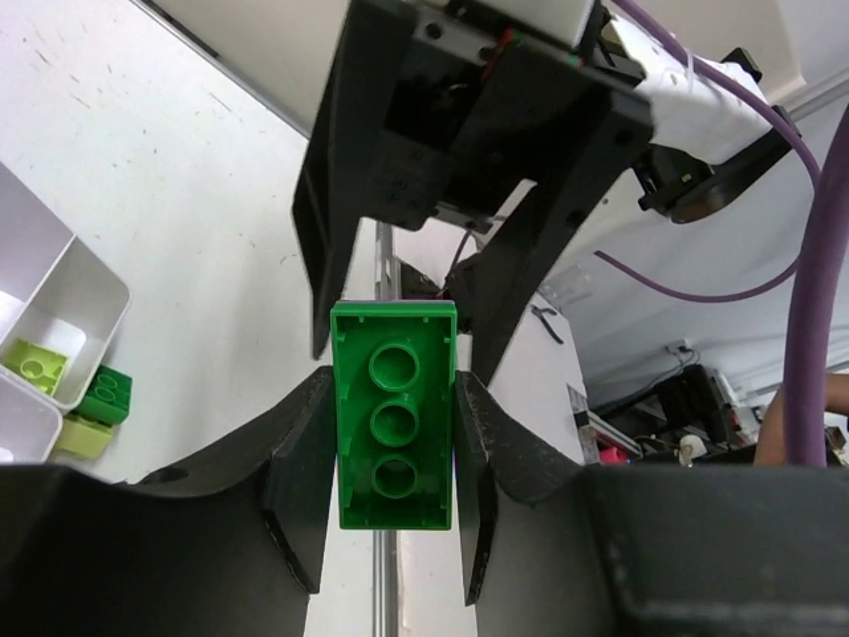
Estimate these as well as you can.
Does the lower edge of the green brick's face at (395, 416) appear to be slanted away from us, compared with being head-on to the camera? Yes
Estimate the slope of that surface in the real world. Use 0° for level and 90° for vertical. 66 degrees
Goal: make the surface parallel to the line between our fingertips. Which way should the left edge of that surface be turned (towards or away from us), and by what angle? Turn it 1 degree towards us
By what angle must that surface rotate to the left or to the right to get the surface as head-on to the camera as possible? Turn it 4 degrees to the right
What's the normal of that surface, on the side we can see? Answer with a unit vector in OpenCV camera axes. x=-0.01, y=0.20, z=-0.98
